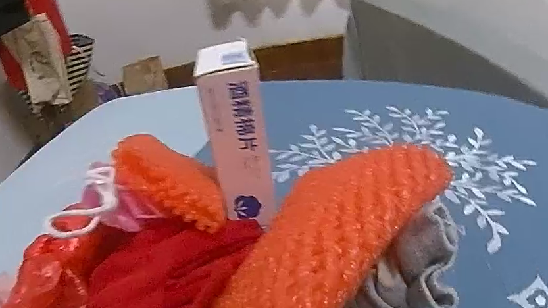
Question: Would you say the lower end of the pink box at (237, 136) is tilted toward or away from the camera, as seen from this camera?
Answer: away

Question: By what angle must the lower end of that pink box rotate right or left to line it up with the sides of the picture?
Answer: turn it 10° left

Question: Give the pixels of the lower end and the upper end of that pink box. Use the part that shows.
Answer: (253, 229) and (221, 43)

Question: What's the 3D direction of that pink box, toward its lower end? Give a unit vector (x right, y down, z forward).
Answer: [0.11, 0.88, 0.47]

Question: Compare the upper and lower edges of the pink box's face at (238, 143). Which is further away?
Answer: lower

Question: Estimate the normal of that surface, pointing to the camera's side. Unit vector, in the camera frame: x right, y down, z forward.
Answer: [0.06, 0.47, -0.88]

